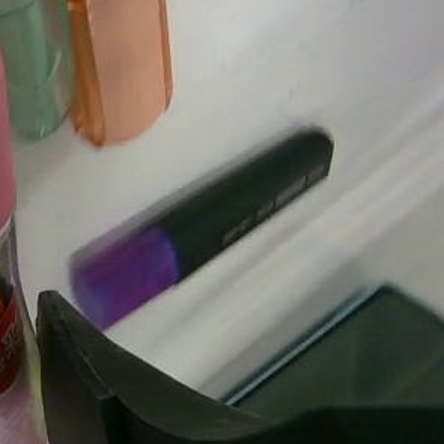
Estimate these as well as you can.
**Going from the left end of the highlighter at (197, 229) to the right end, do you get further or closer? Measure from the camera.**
Further

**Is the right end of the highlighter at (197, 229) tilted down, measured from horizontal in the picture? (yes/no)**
No

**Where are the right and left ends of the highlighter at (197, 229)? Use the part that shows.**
(332, 141) and (79, 306)

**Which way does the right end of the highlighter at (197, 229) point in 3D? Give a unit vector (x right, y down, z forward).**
x=0.71, y=-0.50, z=0.50

